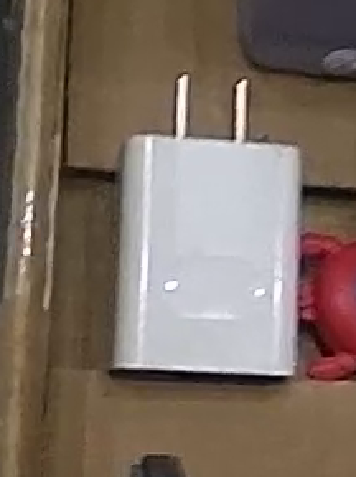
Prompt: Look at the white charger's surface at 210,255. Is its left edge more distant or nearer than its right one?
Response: nearer

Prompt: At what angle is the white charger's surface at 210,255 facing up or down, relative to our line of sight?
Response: 9° up

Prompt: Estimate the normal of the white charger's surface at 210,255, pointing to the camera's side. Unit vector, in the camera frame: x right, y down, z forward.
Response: [0.14, -0.16, -0.98]

